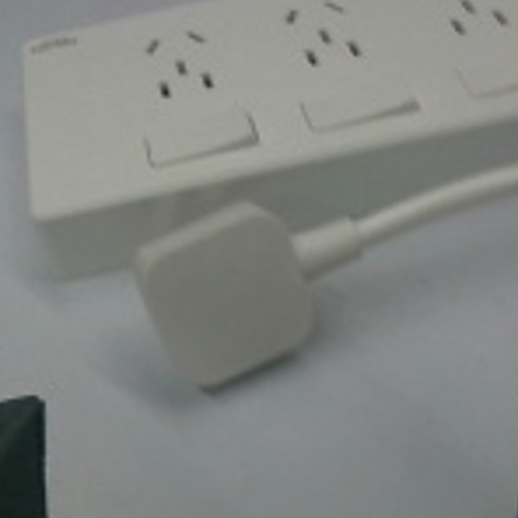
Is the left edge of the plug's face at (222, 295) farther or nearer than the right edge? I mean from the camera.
nearer
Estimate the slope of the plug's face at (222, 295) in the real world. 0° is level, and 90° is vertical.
62°
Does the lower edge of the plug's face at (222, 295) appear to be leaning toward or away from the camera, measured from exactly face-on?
away
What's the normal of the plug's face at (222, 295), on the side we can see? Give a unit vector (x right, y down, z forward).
(0.25, 0.25, -0.94)
